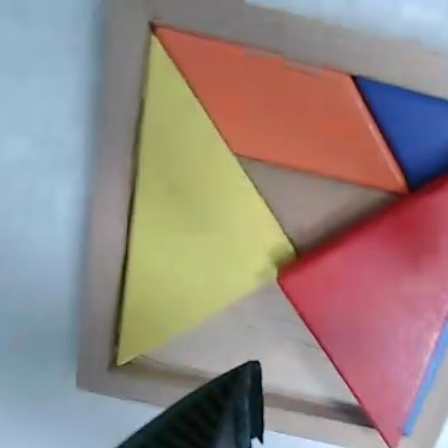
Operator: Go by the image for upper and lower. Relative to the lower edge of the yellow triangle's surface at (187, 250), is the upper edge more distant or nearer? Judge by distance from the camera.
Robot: Nearer
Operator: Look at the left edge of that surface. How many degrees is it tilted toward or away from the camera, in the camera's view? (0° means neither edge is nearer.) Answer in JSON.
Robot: {"direction": "away", "degrees": 7}
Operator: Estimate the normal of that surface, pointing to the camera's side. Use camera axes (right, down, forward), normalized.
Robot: [-0.06, 0.38, -0.92]
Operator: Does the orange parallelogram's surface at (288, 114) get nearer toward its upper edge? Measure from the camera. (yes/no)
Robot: Yes
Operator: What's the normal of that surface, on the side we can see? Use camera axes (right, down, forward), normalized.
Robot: [-0.14, 0.35, -0.93]
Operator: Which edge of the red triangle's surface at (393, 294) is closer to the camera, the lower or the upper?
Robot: Upper
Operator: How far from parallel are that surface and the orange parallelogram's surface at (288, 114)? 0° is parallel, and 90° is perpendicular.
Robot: 2°
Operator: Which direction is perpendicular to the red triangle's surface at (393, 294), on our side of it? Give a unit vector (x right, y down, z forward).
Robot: [-0.10, 0.32, -0.94]
